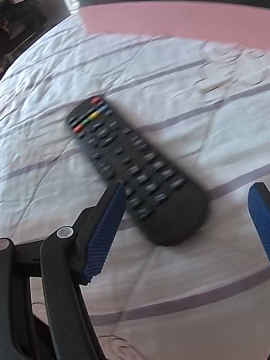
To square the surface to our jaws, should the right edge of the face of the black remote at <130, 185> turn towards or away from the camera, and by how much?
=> turn it away from the camera by 9 deg
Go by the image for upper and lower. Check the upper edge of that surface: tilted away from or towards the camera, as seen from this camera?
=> away
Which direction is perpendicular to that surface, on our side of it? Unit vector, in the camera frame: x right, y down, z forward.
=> (-0.33, -0.44, -0.84)
